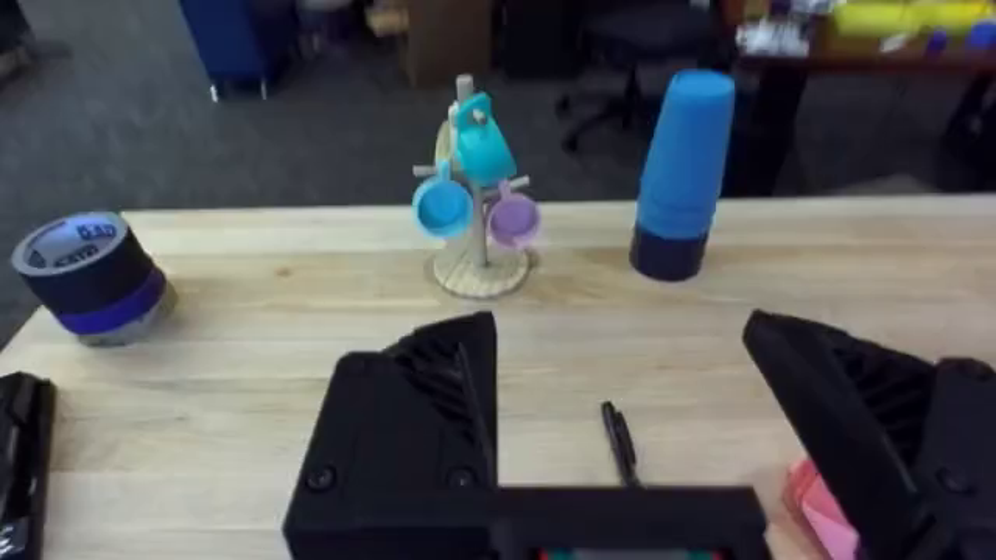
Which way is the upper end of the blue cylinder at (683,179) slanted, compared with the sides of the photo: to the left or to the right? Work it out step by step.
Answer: Ends: upper (705,70); lower (661,279)
Result: To the right
